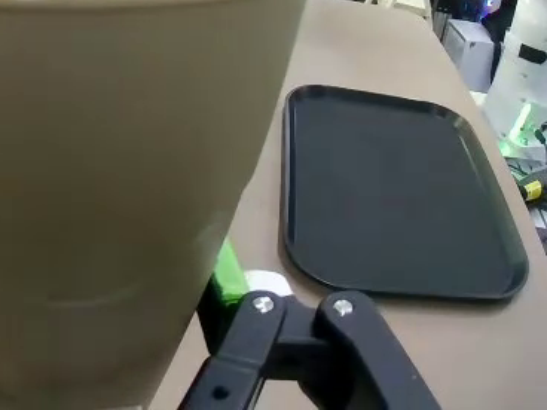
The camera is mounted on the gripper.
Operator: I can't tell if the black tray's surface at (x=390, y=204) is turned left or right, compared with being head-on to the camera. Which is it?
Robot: right
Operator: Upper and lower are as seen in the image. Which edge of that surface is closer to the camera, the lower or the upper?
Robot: lower
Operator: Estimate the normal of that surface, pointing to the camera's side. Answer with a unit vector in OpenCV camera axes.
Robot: (0.21, -0.74, -0.64)
